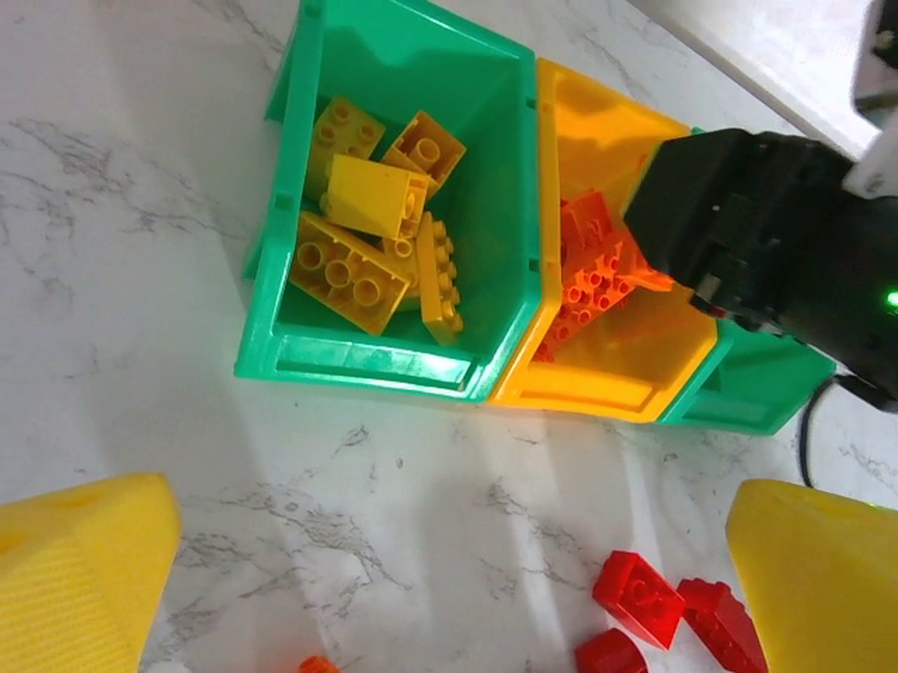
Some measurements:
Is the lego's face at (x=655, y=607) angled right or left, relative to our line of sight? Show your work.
Normal (right, down, forward): x=0.43, y=-0.26, z=-0.86
Result: right
